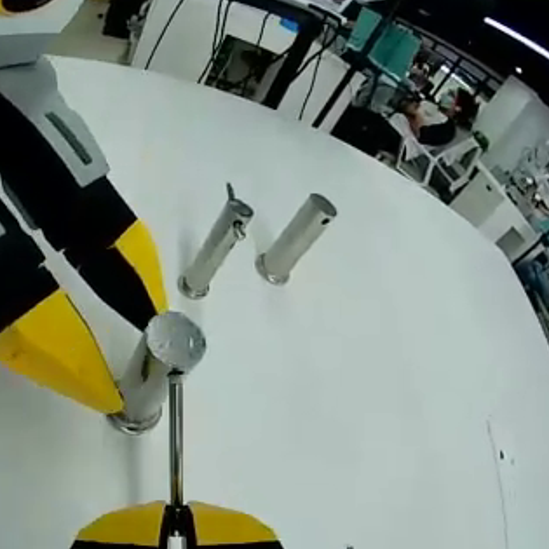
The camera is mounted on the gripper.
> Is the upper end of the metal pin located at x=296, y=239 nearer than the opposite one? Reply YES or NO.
YES
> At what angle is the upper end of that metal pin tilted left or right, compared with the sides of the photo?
Right by 39 deg
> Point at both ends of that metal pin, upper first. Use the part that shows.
x=327, y=199 and x=263, y=278
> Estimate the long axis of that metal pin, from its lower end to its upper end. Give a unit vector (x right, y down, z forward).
[0.52, -0.61, -0.60]
